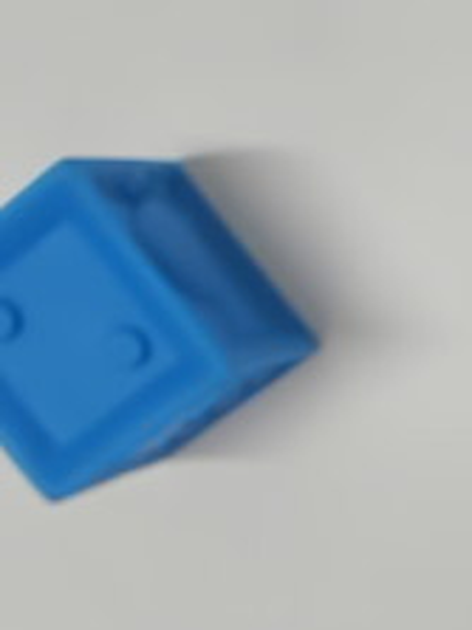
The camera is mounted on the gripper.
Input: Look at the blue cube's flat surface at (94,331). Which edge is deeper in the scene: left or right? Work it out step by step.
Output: Normal (right, down, forward): (-0.46, 0.05, -0.89)
Result: Left
